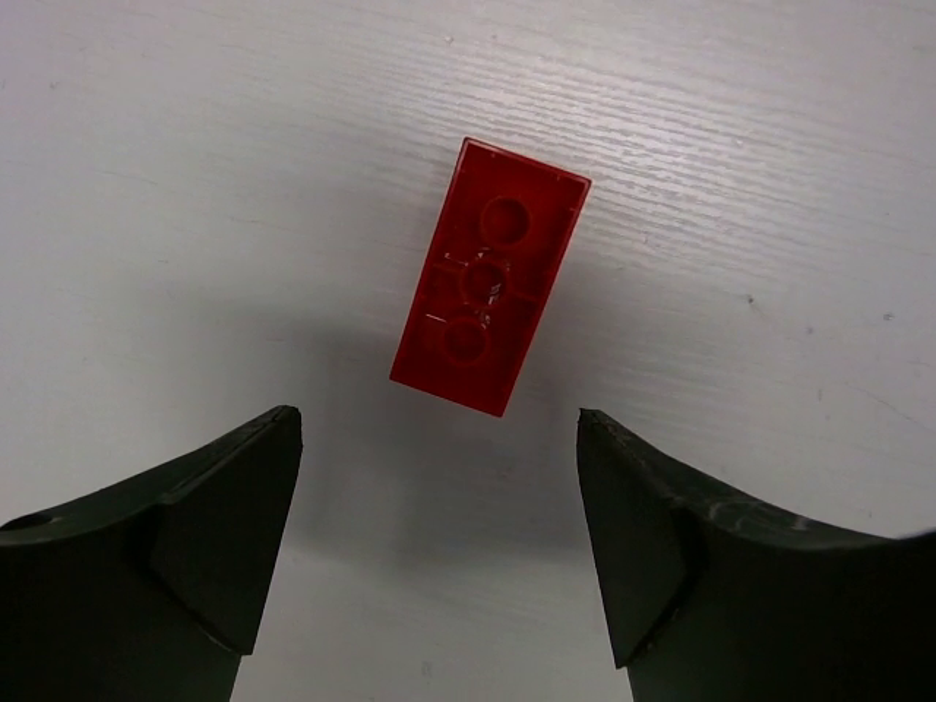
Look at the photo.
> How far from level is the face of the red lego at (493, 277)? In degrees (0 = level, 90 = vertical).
4°
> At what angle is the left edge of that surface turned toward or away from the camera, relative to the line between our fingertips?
away by 3°
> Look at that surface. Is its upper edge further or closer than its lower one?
closer
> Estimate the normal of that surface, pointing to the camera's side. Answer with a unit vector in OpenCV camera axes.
[-0.04, 0.31, -0.95]
